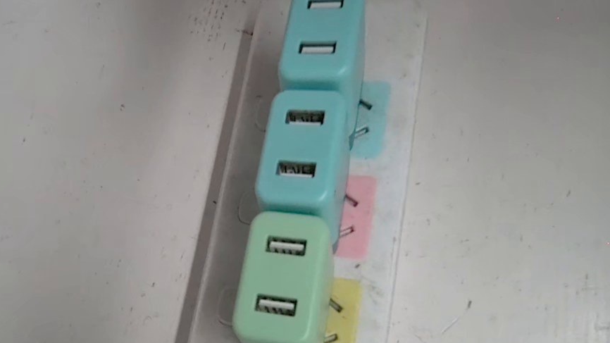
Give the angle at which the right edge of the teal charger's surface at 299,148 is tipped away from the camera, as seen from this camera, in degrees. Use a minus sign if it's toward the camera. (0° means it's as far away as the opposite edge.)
-3
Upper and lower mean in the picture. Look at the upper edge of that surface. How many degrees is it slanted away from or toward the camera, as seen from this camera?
32° away
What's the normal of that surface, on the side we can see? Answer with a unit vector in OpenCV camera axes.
x=-0.04, y=-0.49, z=-0.87
